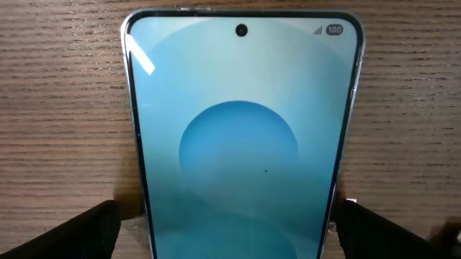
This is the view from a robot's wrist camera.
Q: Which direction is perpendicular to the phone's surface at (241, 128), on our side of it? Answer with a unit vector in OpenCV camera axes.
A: [0.00, 0.31, -0.95]
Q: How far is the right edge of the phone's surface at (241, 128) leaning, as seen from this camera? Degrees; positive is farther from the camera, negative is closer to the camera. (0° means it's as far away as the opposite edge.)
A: 3
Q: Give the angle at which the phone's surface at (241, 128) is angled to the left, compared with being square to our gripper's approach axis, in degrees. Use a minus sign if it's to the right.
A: 0
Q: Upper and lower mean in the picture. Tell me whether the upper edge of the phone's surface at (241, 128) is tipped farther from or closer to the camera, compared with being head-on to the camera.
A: closer
